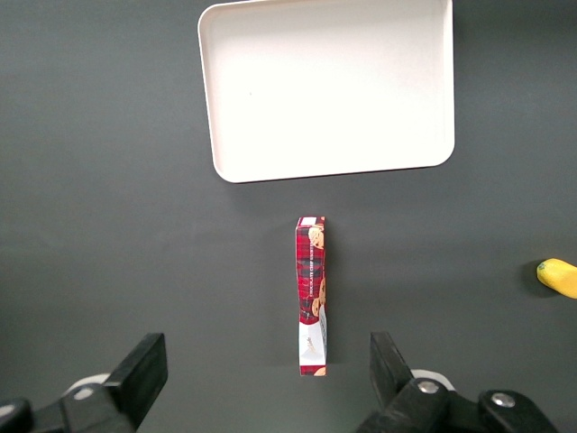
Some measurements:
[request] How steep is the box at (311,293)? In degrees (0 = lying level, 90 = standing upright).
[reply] 4 deg
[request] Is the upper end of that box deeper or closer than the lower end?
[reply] closer
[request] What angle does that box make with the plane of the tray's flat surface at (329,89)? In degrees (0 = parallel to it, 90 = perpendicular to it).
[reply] 3 deg
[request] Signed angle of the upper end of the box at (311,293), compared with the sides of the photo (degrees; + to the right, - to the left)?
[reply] -3
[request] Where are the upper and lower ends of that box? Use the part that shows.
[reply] (308,216) and (315,375)
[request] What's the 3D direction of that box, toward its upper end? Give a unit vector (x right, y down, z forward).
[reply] [-0.06, -0.98, -0.21]
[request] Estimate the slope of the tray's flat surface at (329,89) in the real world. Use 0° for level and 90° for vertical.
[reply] 0 deg
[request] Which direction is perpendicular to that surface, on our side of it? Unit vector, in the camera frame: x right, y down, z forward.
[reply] [-0.04, 0.16, -0.99]
